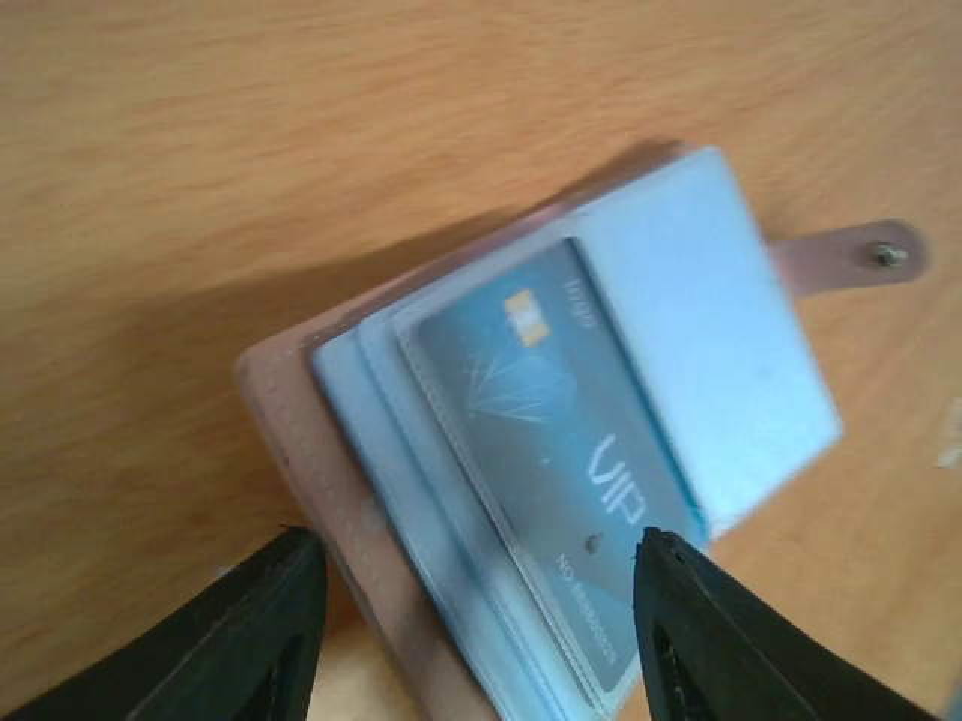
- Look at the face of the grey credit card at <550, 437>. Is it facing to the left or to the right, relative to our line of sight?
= to the right
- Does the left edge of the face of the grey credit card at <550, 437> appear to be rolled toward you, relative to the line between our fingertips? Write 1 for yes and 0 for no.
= 1
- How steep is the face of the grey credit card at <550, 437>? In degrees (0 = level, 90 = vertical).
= 5°
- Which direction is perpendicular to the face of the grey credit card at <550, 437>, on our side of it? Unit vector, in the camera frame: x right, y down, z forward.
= (0.56, -0.15, -0.81)
